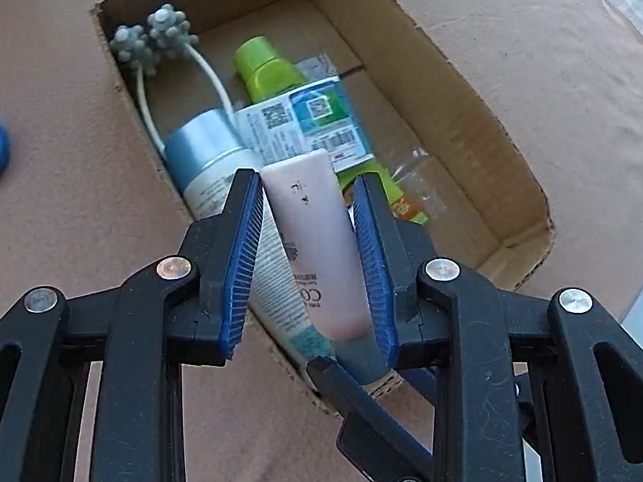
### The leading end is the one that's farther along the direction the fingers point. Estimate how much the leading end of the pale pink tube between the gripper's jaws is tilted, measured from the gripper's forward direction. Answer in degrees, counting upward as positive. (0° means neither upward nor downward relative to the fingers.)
54

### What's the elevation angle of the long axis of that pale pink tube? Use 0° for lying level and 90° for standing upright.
10 degrees

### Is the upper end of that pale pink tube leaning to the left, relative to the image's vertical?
yep

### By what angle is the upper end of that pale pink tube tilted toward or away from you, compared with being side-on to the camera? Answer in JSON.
{"direction": "toward", "degrees": 3}

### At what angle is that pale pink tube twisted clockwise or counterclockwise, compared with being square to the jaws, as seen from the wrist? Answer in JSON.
{"direction": "CCW", "degrees": 20}

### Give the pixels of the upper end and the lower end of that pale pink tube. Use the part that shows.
(294, 157) and (350, 339)

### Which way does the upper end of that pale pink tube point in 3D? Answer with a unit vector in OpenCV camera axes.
[-0.29, -0.96, -0.04]

